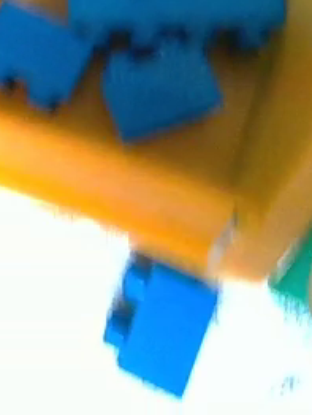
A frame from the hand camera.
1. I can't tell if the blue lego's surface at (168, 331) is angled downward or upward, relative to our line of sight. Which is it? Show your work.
Normal (right, down, forward): [0.05, 0.08, -1.00]
Result: Down
